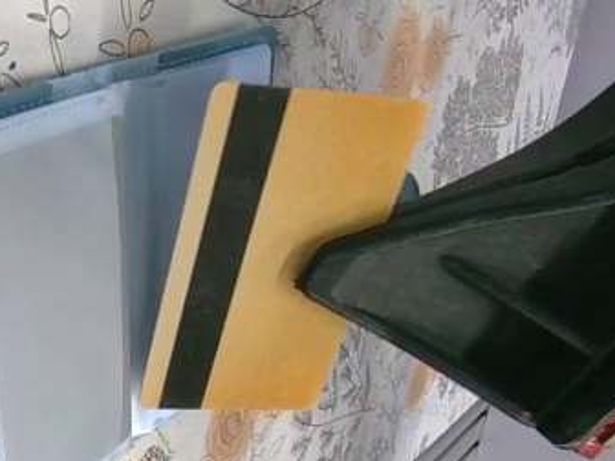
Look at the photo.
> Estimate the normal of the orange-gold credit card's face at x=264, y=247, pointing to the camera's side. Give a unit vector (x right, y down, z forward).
[0.45, 0.36, -0.82]
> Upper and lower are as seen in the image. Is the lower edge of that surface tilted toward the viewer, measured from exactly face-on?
Nope
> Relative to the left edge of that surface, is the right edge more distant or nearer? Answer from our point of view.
More distant
